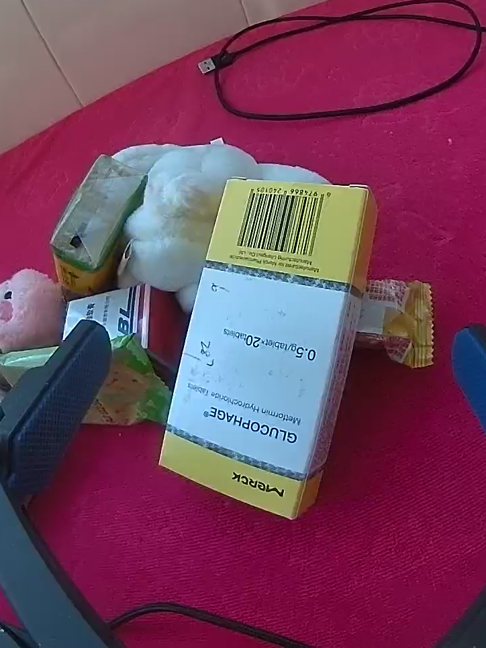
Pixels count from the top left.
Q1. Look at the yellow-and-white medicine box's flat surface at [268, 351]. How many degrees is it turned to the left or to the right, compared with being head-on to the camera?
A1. 23° to the left.

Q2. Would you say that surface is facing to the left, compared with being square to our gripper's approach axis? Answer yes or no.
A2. Yes.

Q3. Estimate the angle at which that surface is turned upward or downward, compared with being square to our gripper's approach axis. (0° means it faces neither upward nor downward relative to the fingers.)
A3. 35° upward.

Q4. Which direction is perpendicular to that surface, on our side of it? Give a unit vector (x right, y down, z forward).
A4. [-0.44, -0.08, -0.89]

